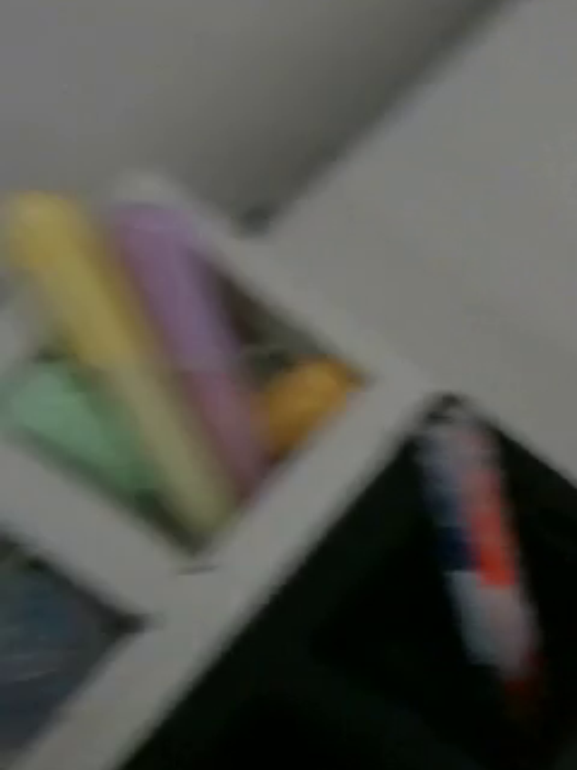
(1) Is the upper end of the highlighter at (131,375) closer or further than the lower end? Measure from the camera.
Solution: Closer.
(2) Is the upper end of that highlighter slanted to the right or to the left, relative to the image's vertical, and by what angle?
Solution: 29° to the left.
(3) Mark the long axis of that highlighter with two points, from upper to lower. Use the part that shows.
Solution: (28,195) and (217,531)
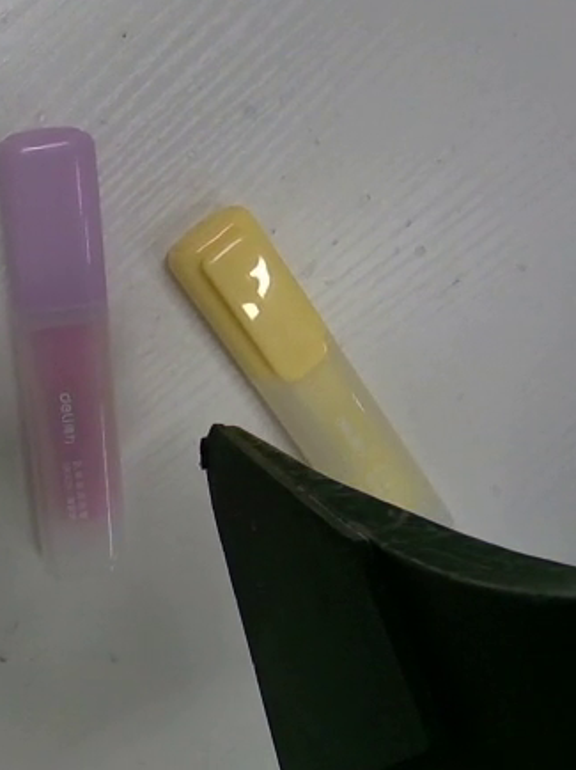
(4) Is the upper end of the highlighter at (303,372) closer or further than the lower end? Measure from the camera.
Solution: Closer.
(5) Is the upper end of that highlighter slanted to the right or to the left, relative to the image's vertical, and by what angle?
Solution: 37° to the left.
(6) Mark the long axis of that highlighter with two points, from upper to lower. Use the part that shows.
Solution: (194,227) and (423,535)
